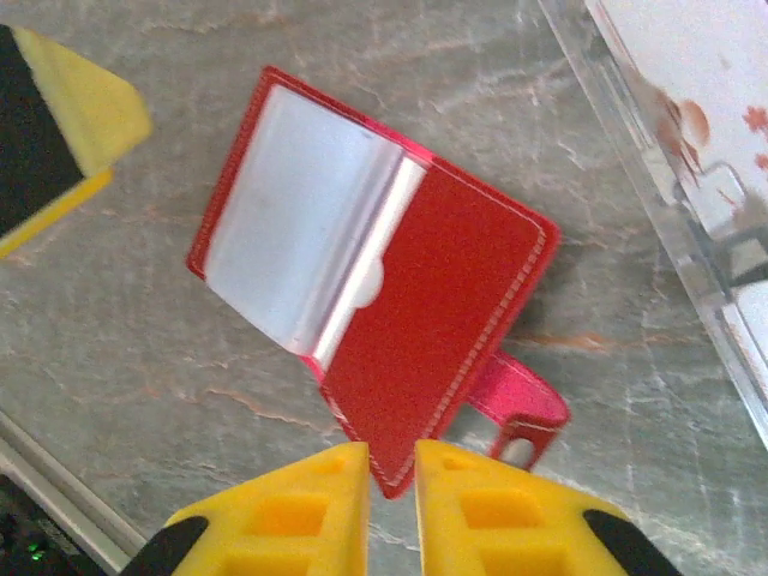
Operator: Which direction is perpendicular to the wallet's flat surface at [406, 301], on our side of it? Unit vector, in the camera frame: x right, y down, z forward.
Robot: [-0.63, -0.05, -0.77]
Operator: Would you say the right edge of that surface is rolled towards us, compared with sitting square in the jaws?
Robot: Yes
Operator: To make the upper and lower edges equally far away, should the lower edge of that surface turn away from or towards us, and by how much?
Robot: Turn it 2° away from us
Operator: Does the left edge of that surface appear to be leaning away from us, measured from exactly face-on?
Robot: Yes
